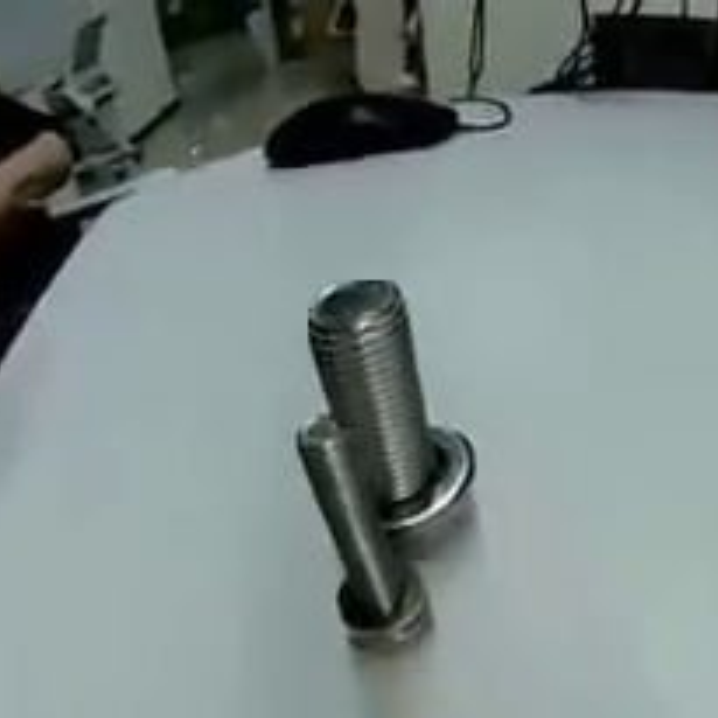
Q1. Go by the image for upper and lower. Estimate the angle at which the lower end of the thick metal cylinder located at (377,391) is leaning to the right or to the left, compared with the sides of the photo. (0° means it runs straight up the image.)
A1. 17 degrees right.

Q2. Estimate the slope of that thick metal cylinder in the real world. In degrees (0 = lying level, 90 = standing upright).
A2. 87 degrees.

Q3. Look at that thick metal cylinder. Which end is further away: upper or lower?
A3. Lower.

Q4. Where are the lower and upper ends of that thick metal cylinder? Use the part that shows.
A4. (411,501) and (344,283)

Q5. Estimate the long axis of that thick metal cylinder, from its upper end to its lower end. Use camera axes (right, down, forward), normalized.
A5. x=0.27, y=0.82, z=0.50

